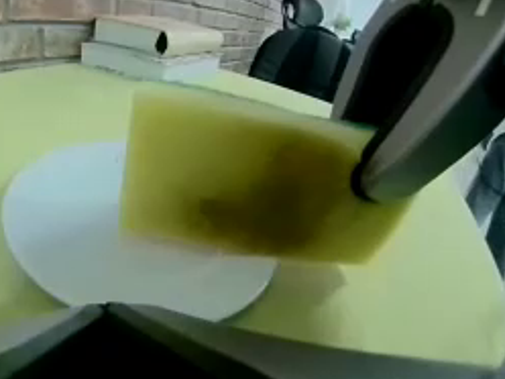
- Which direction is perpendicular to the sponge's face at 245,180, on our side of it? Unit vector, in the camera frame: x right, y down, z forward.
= x=0.20, y=0.54, z=-0.82
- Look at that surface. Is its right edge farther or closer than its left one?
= farther
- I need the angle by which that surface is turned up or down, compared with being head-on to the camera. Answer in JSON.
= {"direction": "down", "degrees": 32}
